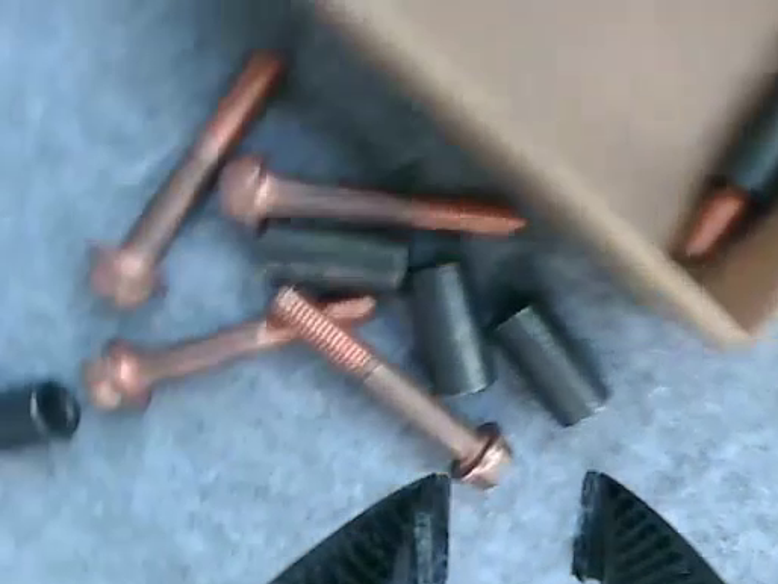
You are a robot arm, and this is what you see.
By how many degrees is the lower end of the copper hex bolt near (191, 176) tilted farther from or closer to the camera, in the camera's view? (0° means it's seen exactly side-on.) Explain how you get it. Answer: Ends: lower (105, 299); upper (275, 54)
Axis, upper to lower (right, down, forward): x=-0.58, y=0.82, z=0.05
Result: farther from the camera by 4 degrees
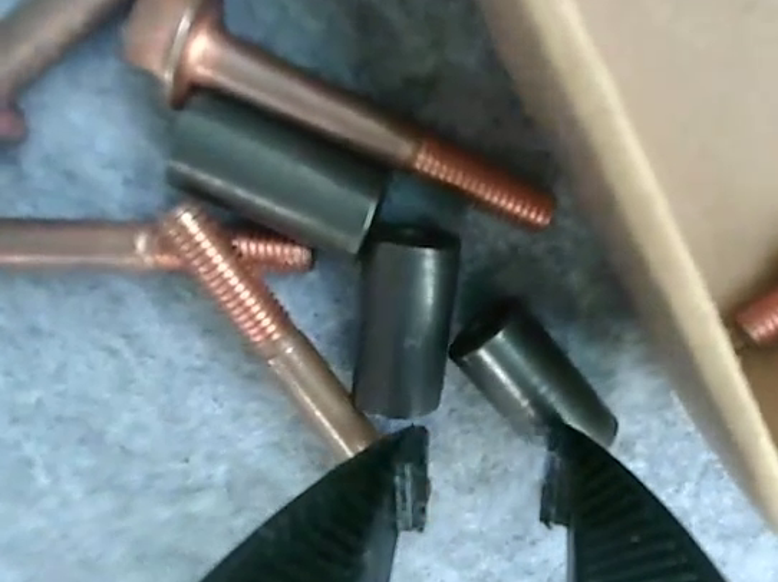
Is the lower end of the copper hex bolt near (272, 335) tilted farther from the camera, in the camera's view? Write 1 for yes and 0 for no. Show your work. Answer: Ends: lower (362, 451); upper (174, 209)
Axis, upper to lower (right, down, forward): x=0.51, y=0.80, z=0.31
Result: 1
